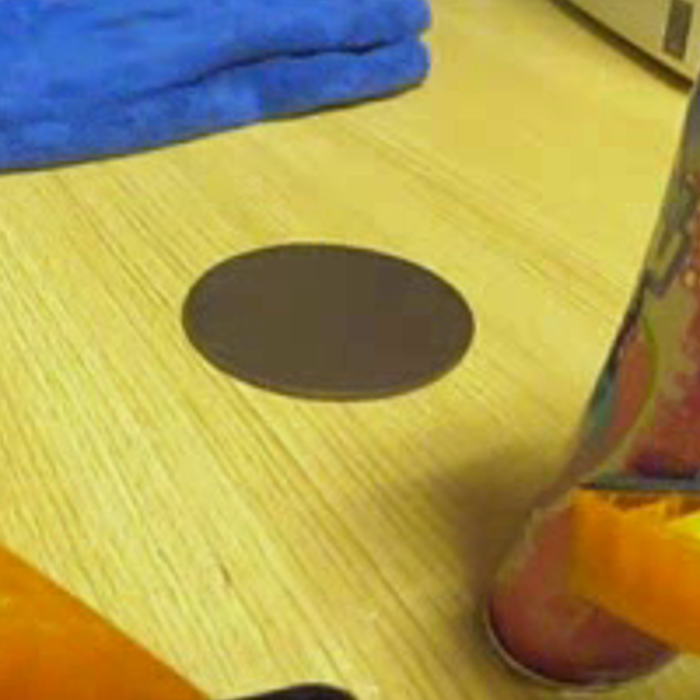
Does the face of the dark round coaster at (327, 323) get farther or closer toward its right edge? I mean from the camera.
farther

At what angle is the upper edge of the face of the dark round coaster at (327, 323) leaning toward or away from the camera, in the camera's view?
55 degrees away from the camera

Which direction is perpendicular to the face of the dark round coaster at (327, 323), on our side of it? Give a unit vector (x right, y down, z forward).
(0.15, -0.79, -0.59)

